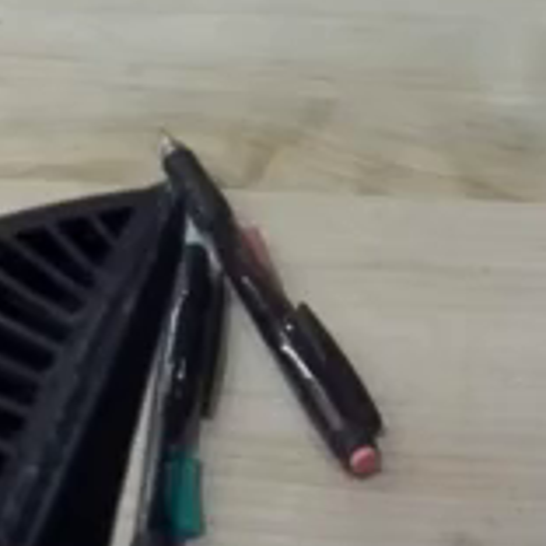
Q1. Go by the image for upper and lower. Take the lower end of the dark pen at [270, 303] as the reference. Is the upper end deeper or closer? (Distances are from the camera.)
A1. deeper

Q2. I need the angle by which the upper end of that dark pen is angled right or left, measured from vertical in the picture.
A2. 34 degrees left

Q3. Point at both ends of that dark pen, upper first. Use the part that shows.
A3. [161, 141] and [382, 467]

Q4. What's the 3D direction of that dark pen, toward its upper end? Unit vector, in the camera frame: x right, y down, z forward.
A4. (-0.44, -0.63, 0.64)

